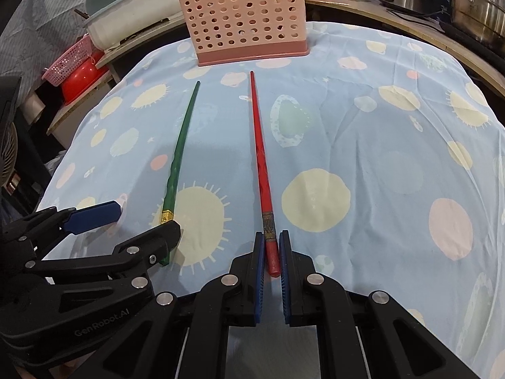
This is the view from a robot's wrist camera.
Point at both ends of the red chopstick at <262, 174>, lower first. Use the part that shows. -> <275, 277> and <251, 71>
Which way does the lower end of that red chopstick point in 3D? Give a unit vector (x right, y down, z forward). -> [0.07, 0.83, -0.55]
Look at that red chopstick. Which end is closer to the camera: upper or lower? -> lower
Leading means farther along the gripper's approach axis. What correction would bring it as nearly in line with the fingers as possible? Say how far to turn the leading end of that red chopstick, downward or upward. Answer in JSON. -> {"turn": "down", "degrees": 41}
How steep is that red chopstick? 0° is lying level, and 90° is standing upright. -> 1 degree
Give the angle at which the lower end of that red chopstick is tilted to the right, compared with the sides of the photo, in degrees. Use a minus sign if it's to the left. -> 7
